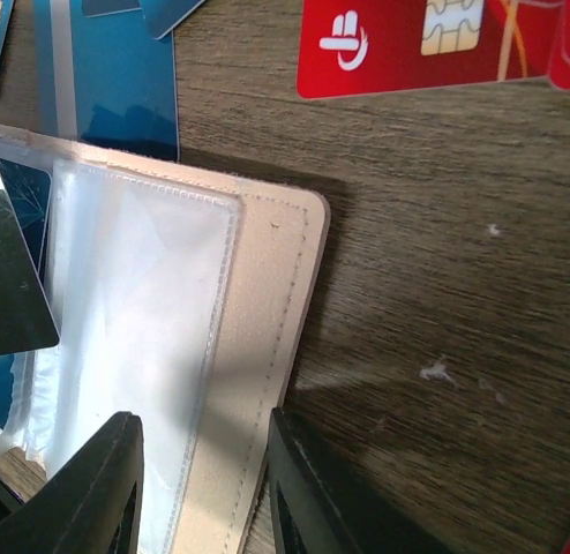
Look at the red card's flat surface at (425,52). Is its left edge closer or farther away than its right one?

Farther away

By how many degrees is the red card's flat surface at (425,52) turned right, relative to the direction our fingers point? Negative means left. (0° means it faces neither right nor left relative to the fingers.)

-37

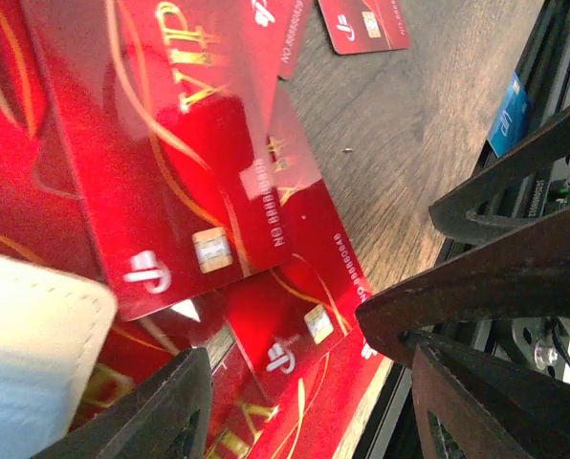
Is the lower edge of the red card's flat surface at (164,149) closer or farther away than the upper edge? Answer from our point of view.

Closer

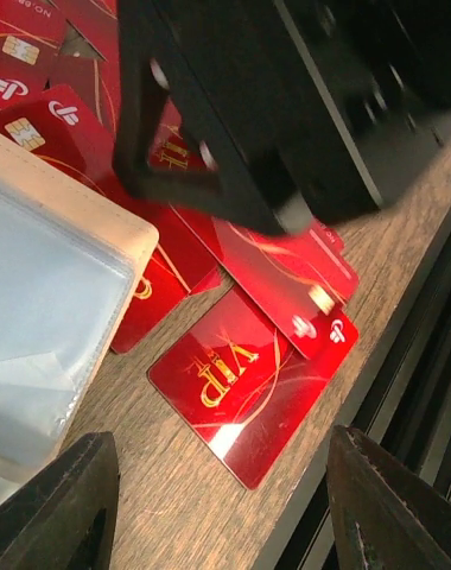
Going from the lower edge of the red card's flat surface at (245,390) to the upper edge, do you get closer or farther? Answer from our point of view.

Farther

